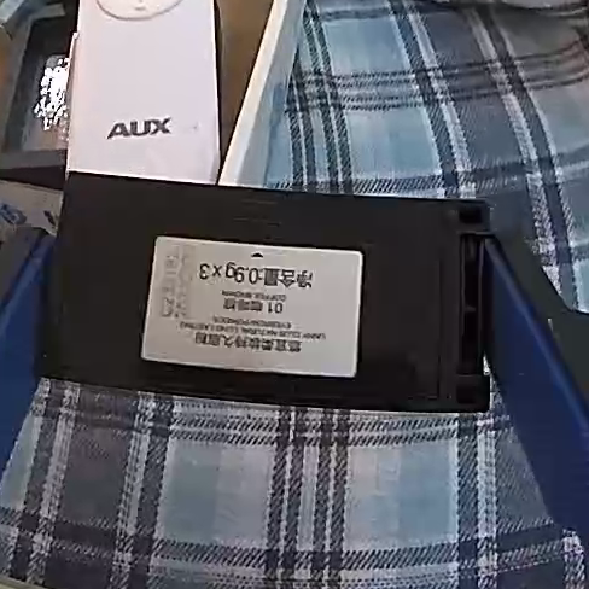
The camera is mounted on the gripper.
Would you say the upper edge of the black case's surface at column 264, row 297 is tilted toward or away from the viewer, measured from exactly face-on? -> away
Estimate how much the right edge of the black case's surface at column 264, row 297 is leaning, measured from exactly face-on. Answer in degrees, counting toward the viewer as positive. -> 2
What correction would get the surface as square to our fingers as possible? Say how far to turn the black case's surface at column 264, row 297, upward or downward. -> turn it down by 42°
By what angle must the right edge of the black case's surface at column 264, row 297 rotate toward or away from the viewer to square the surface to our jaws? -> turn it away from the viewer by 3°
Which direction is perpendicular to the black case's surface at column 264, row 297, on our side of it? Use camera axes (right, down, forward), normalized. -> (0.00, -0.15, -0.99)
